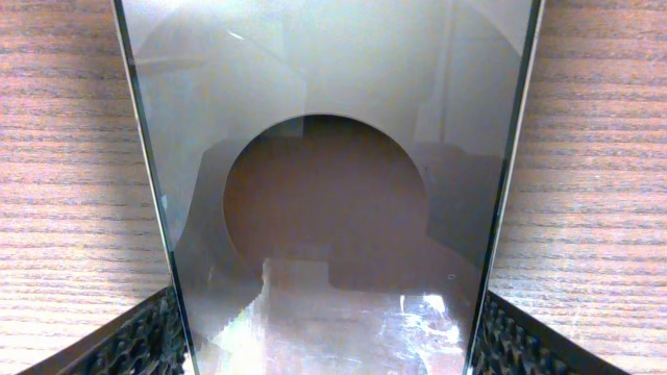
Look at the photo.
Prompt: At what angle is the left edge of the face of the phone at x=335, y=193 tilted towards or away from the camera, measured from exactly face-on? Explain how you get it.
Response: Normal (right, down, forward): (-0.01, 0.35, -0.94)
Result: 1 degree away from the camera.

